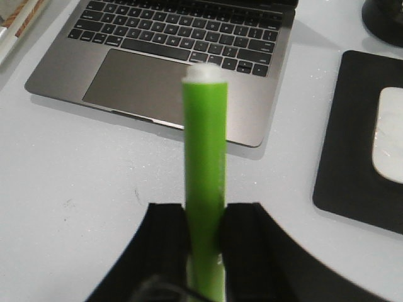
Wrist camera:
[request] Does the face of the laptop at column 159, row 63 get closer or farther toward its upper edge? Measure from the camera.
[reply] farther
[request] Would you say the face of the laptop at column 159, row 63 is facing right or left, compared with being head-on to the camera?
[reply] left
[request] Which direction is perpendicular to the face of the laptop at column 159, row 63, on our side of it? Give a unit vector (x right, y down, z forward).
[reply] (-0.08, -0.41, -0.91)
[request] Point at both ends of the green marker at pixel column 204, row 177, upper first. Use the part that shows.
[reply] column 203, row 63 and column 206, row 301
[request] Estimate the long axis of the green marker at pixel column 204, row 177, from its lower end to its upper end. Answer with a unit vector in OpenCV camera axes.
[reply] (-0.02, -0.95, -0.30)
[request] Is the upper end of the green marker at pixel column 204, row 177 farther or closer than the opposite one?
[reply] closer
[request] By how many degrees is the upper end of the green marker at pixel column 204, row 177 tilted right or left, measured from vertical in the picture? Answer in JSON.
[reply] {"direction": "left", "degrees": 1}
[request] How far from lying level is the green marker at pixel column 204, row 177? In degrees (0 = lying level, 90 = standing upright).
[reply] 39°
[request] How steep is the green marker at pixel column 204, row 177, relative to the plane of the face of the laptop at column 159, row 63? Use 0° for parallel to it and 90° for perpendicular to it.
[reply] 42°
